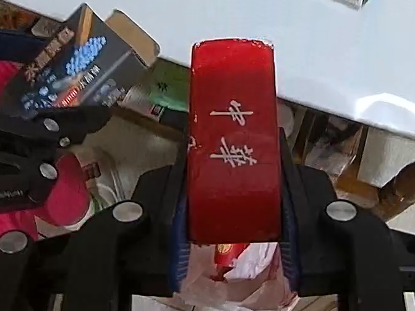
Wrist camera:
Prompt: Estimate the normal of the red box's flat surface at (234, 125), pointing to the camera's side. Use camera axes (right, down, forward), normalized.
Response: [-0.07, -0.22, -0.97]

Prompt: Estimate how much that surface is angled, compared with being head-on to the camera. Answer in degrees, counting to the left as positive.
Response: 0

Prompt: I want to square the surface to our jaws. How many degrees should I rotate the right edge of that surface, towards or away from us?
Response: 0°

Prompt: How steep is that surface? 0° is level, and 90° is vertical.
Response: 8°

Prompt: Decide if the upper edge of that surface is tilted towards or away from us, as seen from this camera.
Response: away

